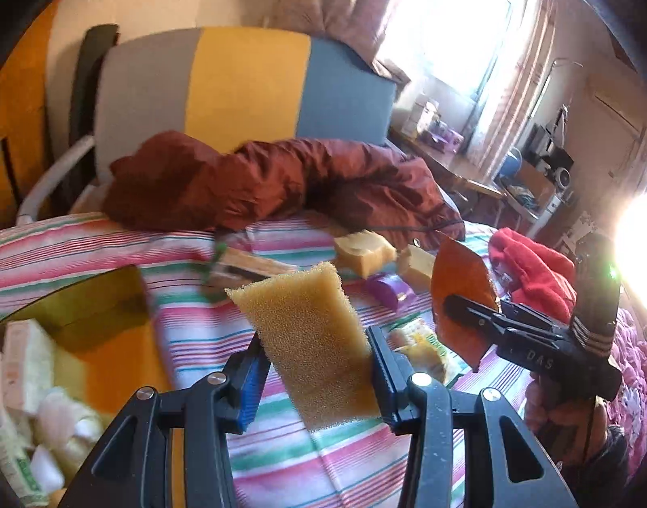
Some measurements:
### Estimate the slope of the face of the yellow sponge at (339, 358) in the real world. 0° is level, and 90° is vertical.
43 deg

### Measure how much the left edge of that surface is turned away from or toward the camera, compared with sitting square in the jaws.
0 deg

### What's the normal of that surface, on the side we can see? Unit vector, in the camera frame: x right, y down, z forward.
(0.04, -0.07, -1.00)

